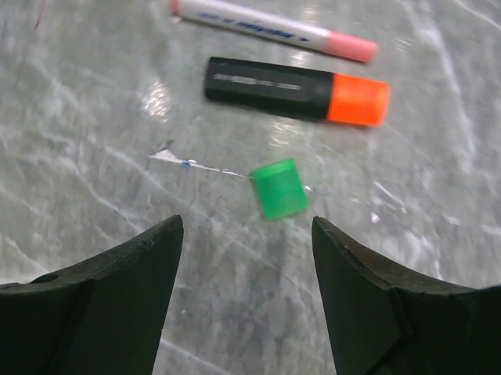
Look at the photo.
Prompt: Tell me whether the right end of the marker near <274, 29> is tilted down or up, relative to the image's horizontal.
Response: down

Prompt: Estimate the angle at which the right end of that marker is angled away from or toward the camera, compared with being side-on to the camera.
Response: away by 2 degrees

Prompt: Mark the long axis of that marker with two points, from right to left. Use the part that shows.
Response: <376, 52> and <169, 7>

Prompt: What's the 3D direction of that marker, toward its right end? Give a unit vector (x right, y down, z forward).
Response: [0.98, 0.18, 0.06]

